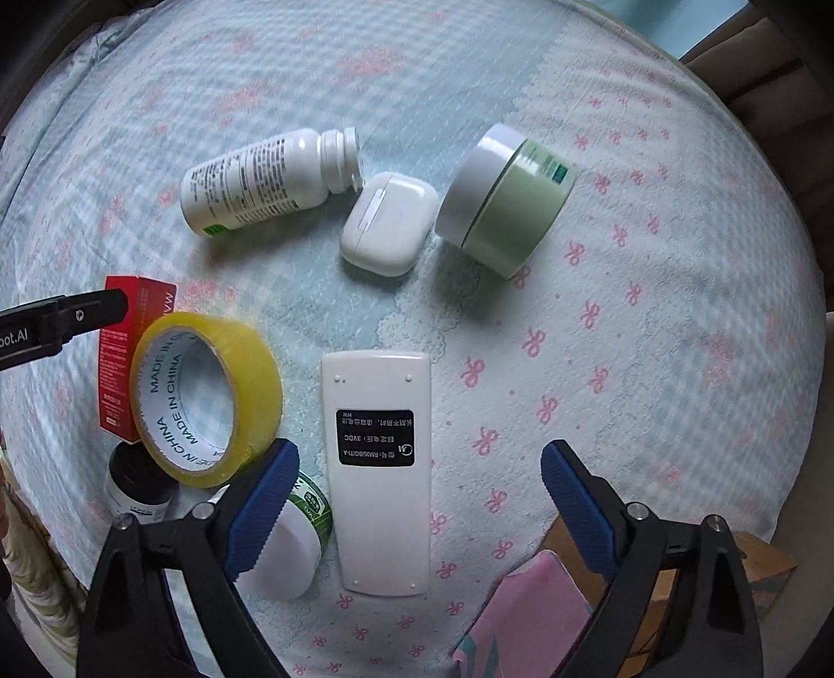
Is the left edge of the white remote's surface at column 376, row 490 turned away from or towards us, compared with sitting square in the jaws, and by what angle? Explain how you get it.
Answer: Normal (right, down, forward): [-0.01, -0.01, -1.00]
Line between the fingertips: [1.00, 0.00, 0.00]
Result: 0°.
